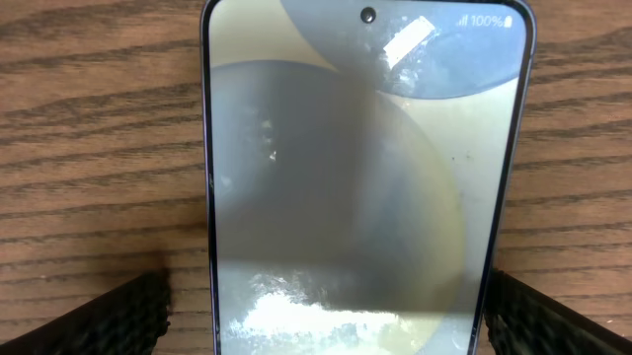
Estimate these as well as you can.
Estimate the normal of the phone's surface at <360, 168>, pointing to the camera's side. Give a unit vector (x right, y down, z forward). (-0.02, 0.25, -0.97)
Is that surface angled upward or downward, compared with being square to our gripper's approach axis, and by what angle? up by 12°
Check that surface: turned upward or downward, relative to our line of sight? down
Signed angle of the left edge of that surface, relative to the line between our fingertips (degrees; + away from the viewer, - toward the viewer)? 1
